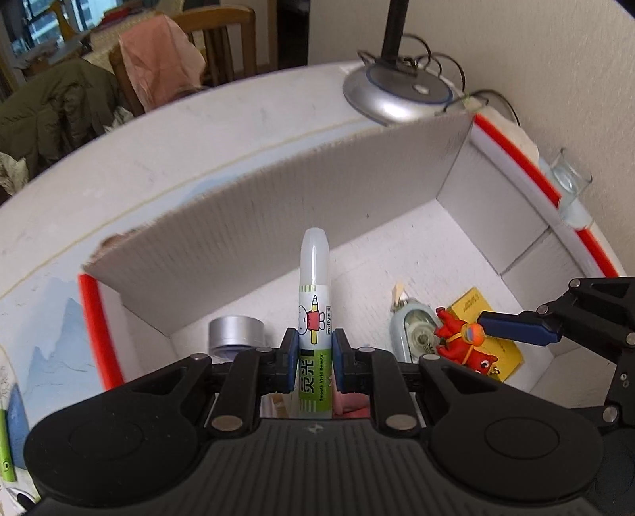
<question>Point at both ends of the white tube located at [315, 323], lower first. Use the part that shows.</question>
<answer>[317, 418] and [313, 228]</answer>
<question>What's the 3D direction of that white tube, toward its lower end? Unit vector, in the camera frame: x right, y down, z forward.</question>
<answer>(0.03, 0.92, -0.38)</answer>
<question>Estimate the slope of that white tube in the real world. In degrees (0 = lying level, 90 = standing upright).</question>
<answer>7°</answer>
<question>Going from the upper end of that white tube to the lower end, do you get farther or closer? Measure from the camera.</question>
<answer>closer</answer>
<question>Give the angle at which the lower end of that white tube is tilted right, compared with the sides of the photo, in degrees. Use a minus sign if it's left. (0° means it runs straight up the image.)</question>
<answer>1</answer>
